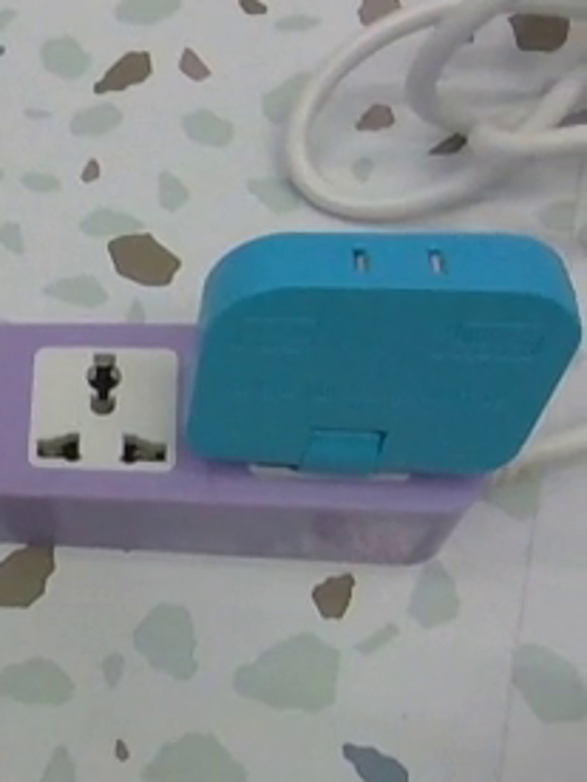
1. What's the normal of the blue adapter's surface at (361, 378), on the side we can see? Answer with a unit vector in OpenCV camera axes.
(0.04, 0.74, -0.67)
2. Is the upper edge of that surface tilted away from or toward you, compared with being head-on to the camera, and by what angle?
Toward by 47 deg.
